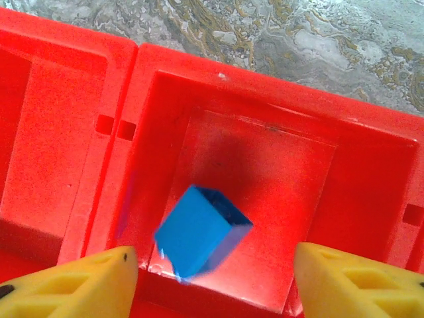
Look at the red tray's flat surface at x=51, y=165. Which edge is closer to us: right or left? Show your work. Normal (right, down, forward): x=-0.09, y=0.05, z=-0.99
Result: right
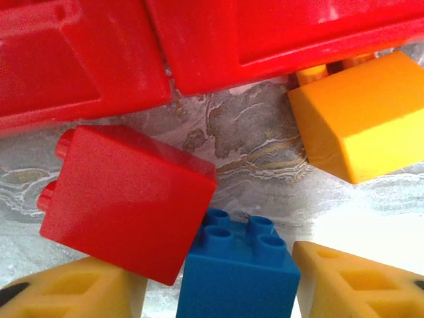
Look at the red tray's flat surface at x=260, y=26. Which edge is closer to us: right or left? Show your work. Normal (right, down, forward): x=0.21, y=0.74, z=-0.64
Result: left
